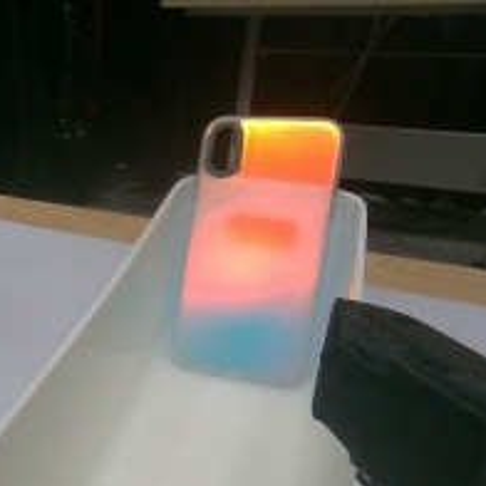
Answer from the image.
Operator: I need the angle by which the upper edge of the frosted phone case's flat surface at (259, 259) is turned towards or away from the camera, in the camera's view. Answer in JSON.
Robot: {"direction": "away", "degrees": 3}
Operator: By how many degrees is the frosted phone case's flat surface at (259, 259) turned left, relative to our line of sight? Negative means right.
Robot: -3
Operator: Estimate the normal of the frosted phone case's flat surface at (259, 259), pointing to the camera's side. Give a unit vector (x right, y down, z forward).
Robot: x=0.03, y=-0.07, z=-1.00
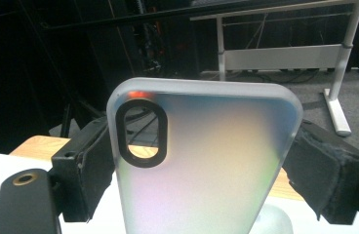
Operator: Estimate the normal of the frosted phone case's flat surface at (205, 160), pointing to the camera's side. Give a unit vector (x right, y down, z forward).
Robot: x=0.01, y=0.49, z=-0.87
